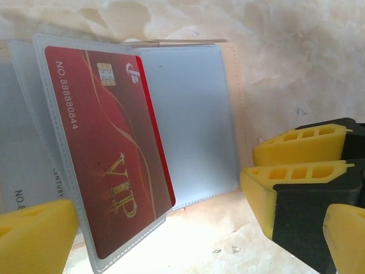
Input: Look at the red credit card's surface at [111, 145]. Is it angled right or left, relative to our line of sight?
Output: right
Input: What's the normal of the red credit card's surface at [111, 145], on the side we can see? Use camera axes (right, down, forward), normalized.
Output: [0.82, -0.15, -0.55]
